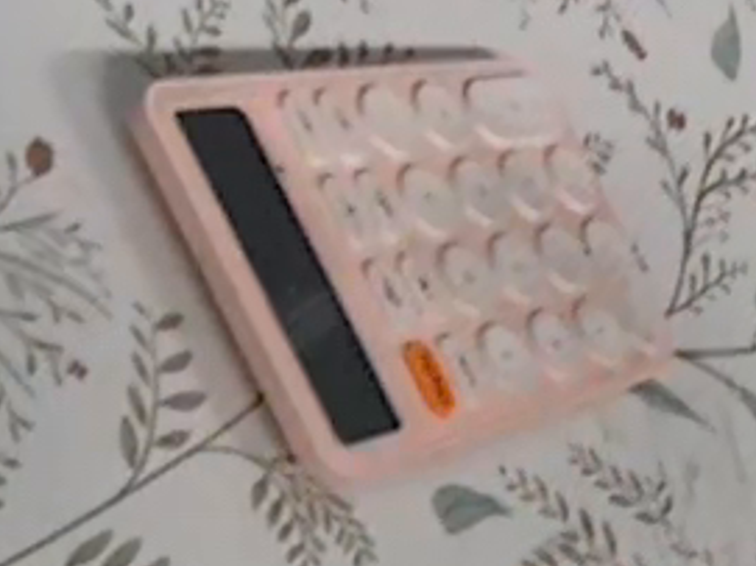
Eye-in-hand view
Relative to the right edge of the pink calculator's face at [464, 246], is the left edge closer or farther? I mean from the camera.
closer
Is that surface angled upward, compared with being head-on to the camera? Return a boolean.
true
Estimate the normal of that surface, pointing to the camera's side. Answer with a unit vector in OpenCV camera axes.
(0.62, -0.47, -0.64)
